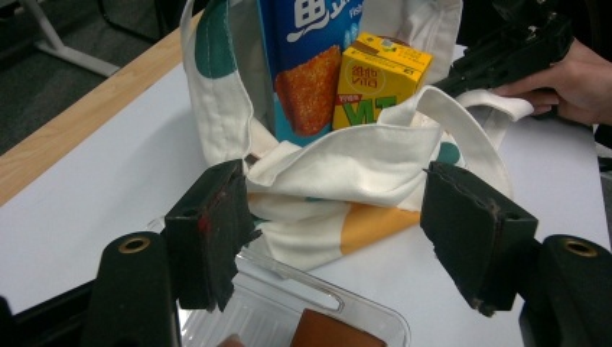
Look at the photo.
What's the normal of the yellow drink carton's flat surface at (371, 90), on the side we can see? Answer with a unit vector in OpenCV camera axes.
[-0.50, 0.67, -0.55]
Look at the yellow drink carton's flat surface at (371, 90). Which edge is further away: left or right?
The left edge
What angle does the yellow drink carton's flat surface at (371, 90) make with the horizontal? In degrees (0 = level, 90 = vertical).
90°
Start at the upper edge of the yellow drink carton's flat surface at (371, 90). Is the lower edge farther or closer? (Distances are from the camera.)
Farther
